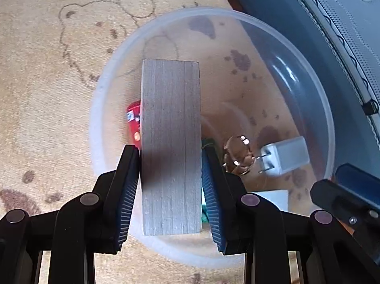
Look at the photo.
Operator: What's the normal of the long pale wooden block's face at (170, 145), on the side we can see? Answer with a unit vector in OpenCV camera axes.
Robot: [0.20, -0.07, -0.98]
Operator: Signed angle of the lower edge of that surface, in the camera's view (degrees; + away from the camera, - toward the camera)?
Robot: -3
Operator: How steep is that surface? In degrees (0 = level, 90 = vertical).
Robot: 7°
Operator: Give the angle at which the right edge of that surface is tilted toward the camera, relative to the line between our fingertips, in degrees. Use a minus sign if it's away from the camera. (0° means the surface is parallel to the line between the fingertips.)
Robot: -6
